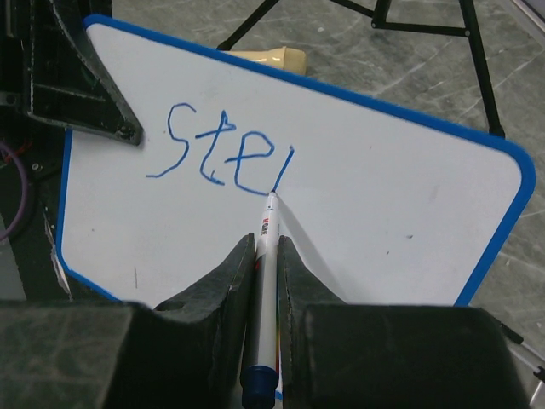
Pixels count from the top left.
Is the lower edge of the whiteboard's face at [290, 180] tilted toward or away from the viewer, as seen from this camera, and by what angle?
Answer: 7 degrees away
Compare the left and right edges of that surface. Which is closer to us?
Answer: right
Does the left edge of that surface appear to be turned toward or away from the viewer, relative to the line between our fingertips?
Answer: away
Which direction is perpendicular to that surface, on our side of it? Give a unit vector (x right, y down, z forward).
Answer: (-0.37, 0.18, -0.91)
